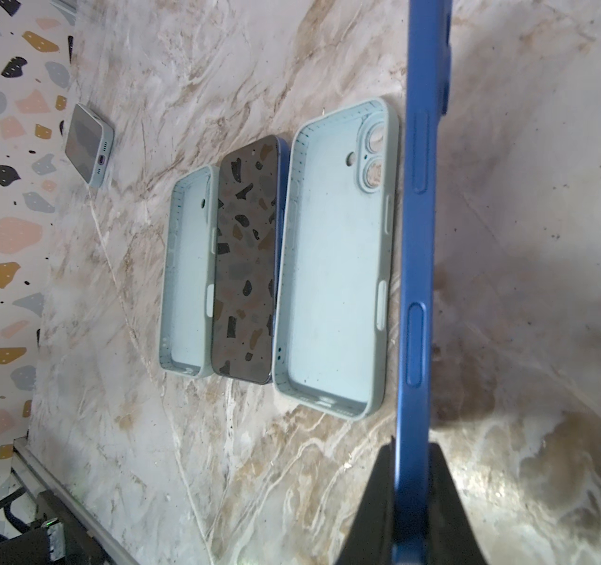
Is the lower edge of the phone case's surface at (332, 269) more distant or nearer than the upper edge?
nearer
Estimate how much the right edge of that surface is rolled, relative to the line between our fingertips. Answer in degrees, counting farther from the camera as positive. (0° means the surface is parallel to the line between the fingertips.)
-31
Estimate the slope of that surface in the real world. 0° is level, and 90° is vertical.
1°
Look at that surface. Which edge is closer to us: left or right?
right
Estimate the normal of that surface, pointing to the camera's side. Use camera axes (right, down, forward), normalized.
[-0.76, -0.07, -0.65]
